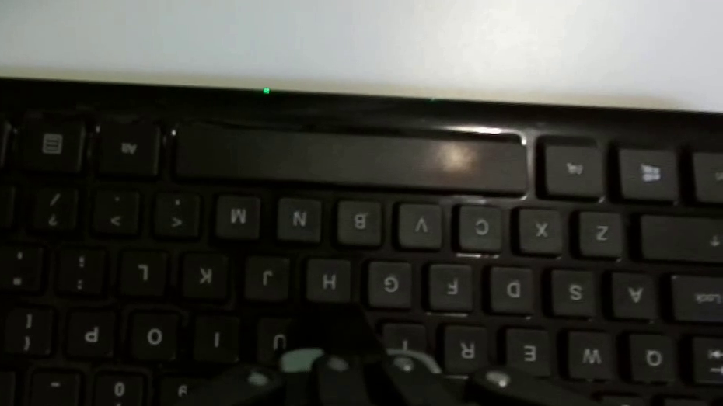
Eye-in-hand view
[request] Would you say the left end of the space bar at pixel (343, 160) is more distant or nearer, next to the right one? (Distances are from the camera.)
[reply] nearer
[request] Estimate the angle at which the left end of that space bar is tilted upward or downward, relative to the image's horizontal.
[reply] 4° up
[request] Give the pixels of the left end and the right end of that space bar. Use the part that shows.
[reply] (176, 150) and (529, 172)
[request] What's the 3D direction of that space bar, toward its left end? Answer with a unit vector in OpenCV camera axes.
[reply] (-0.97, -0.08, -0.23)
